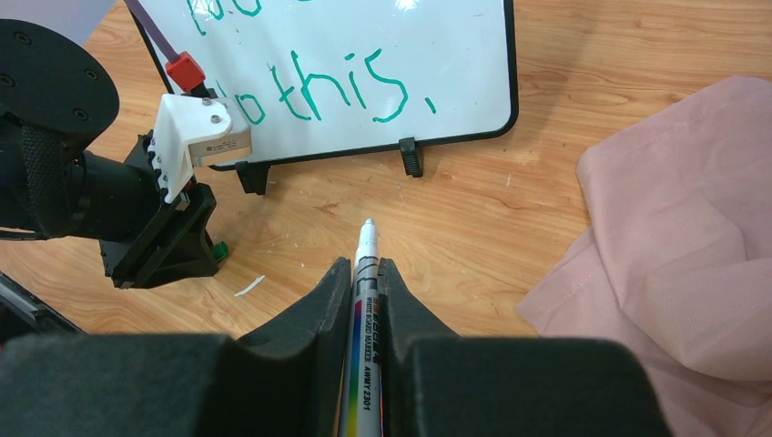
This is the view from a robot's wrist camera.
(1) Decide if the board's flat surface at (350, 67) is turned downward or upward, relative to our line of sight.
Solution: Down
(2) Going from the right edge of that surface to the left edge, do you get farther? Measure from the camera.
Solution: Yes
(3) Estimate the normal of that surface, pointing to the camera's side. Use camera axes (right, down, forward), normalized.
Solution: [-0.22, 0.54, -0.81]
